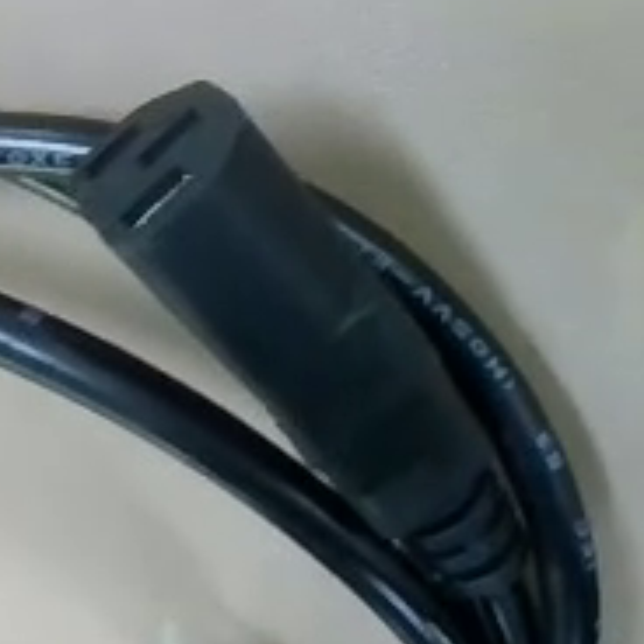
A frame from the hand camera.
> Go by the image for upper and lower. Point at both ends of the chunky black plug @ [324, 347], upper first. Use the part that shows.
[137, 109] and [514, 581]
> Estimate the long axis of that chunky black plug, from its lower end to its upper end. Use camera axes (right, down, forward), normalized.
[-0.53, -0.67, -0.53]
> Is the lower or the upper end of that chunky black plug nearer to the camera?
upper
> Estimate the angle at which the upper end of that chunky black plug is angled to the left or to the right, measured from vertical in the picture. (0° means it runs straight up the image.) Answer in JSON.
{"direction": "left", "degrees": 39}
